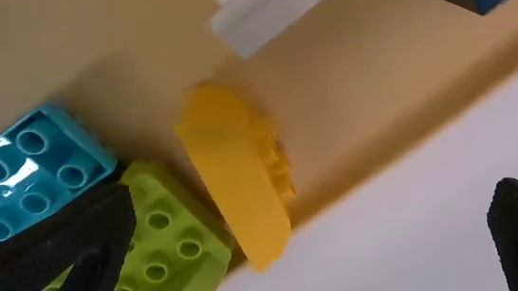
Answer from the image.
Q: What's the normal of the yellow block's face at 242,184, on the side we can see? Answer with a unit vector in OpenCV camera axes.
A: x=-0.03, y=0.46, z=-0.89
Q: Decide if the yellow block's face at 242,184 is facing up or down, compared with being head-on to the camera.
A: Down
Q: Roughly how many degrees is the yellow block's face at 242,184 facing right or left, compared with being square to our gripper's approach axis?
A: 6° right
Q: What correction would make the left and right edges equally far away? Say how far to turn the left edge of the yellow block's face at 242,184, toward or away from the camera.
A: Turn it 4° toward the camera
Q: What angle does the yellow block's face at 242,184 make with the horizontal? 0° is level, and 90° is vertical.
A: 2°
